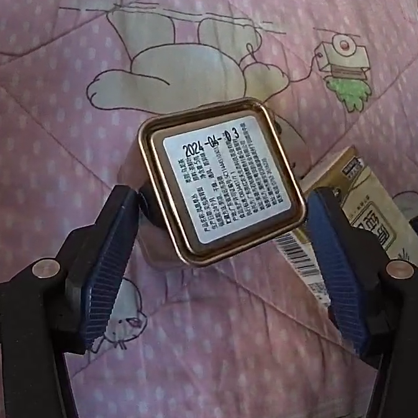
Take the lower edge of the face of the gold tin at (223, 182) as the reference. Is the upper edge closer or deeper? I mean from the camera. Deeper
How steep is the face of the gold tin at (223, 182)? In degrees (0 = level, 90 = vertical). 1°
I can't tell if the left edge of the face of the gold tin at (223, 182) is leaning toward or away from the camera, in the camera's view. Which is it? Toward
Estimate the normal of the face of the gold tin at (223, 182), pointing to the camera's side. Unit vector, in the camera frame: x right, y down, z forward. (0.31, -0.14, -0.94)
